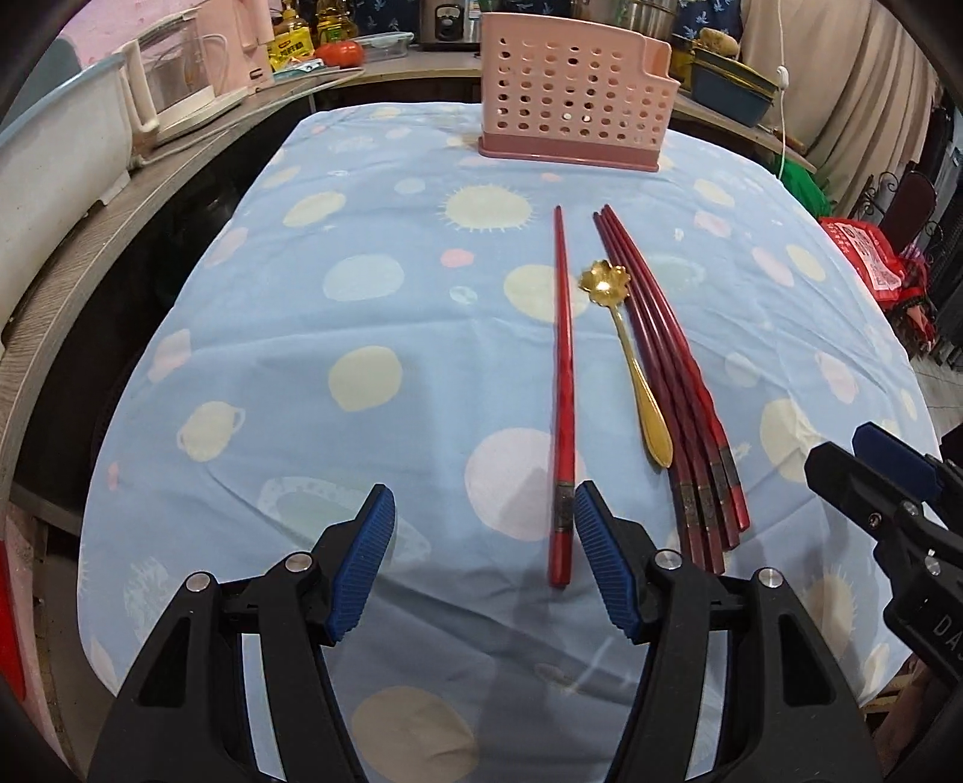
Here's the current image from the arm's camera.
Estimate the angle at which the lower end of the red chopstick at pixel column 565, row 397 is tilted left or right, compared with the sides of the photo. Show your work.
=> Ends: lower column 558, row 588; upper column 557, row 206
Result: 0°
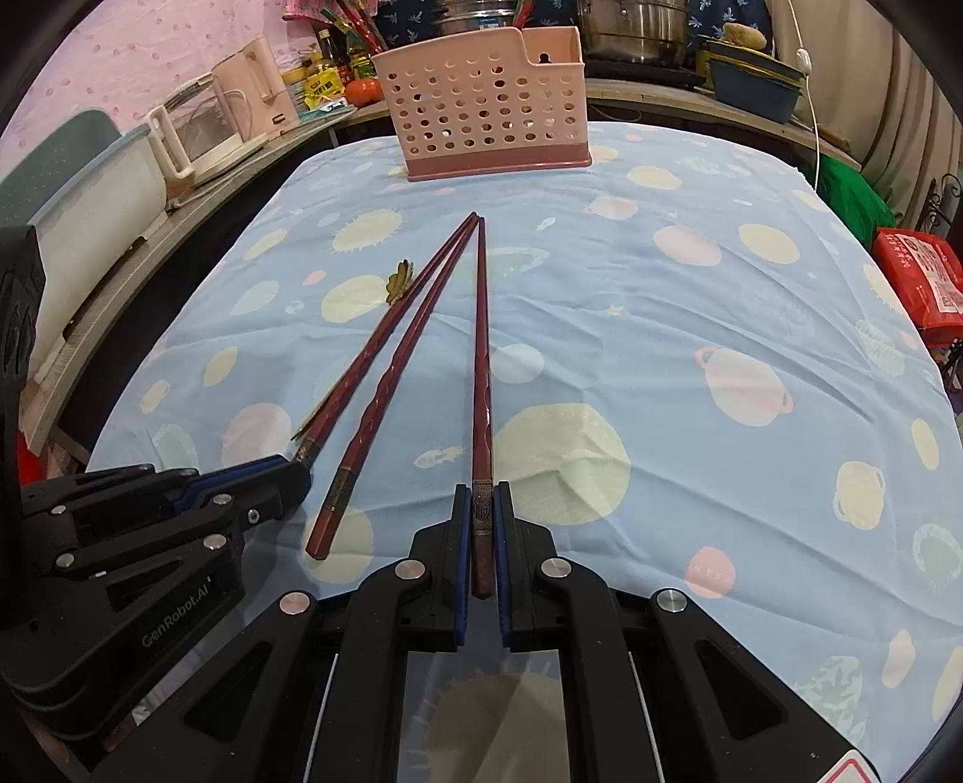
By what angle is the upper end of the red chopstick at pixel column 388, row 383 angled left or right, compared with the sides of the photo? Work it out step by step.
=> Ends: upper column 478, row 215; lower column 314, row 558
Result: right by 26°
